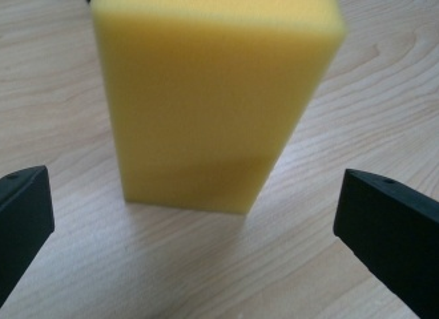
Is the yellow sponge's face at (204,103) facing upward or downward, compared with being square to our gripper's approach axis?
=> down
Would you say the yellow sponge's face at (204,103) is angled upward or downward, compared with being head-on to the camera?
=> down
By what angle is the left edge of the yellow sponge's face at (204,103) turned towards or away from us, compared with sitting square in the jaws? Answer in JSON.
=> {"direction": "away", "degrees": 7}
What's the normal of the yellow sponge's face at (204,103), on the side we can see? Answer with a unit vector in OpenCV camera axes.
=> x=-0.01, y=0.80, z=-0.60
